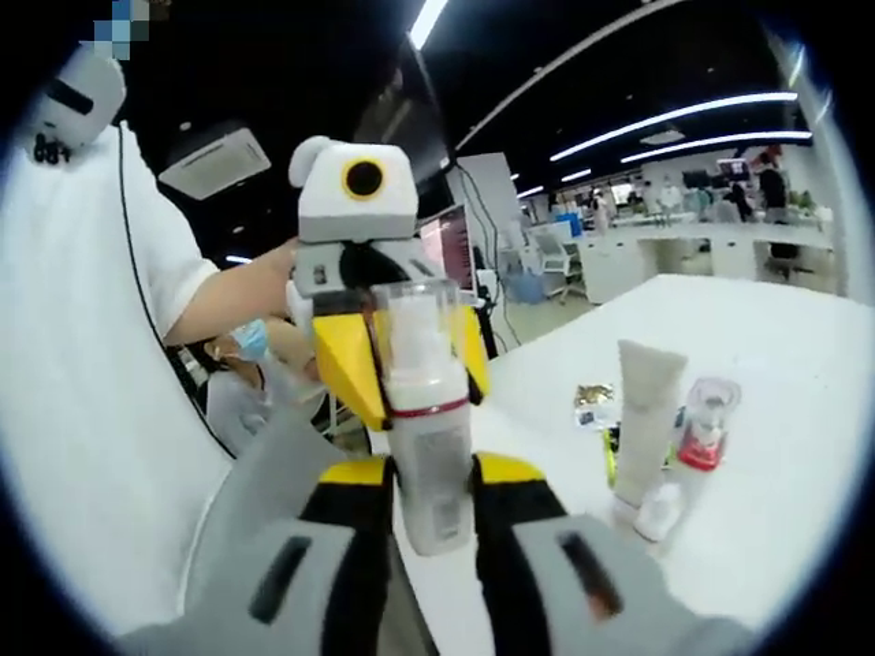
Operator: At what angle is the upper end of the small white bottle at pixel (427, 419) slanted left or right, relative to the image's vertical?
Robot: 6° left
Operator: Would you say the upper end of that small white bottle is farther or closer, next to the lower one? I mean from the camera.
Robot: closer
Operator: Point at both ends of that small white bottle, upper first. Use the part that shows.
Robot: (414, 281) and (442, 554)
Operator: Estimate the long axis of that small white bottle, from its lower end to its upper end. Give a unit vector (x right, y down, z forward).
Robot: [-0.07, -0.97, -0.22]
